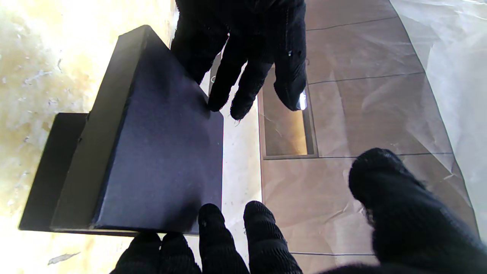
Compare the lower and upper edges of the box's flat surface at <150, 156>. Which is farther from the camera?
the upper edge

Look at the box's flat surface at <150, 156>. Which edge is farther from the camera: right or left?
the right edge

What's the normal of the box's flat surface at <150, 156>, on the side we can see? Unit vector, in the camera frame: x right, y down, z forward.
(0.94, -0.19, -0.28)

